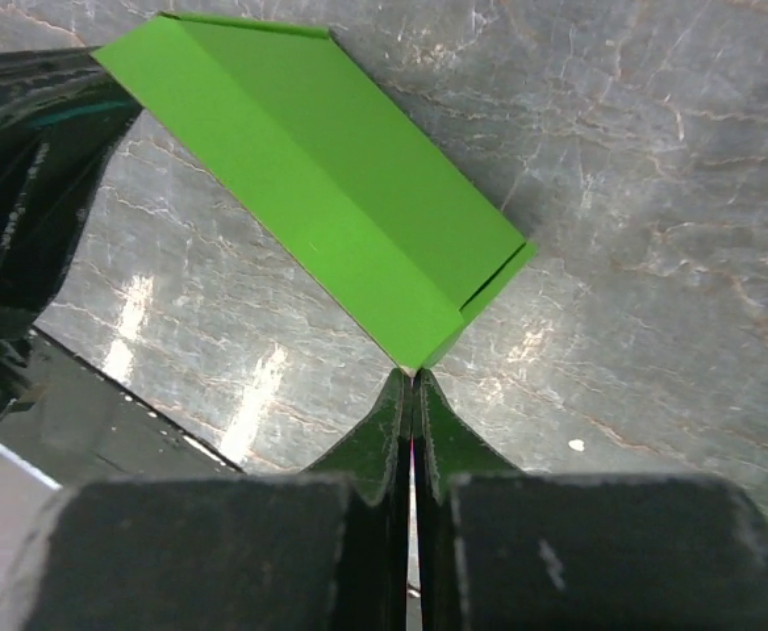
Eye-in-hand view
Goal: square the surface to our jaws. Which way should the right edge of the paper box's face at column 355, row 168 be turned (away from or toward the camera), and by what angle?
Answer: turn it toward the camera by 37 degrees
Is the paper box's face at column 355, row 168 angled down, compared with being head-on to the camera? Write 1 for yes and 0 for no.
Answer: 0
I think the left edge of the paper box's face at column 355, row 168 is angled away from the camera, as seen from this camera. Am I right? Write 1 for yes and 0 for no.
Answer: 0
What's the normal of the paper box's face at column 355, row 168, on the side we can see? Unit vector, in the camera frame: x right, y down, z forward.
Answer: (0.57, -0.55, -0.61)
